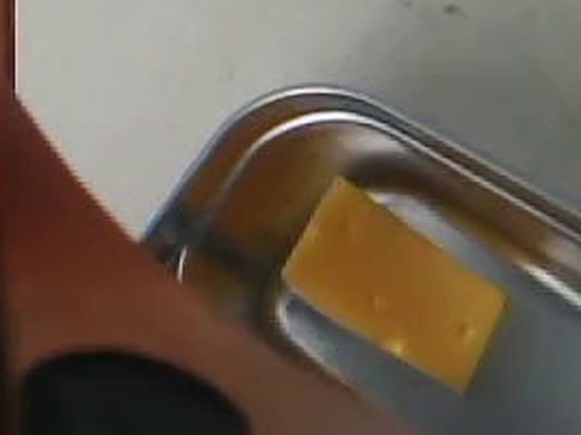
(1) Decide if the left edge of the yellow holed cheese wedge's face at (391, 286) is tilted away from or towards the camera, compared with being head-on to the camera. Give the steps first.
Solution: Normal (right, down, forward): x=0.56, y=0.31, z=-0.77
Result: Towards.
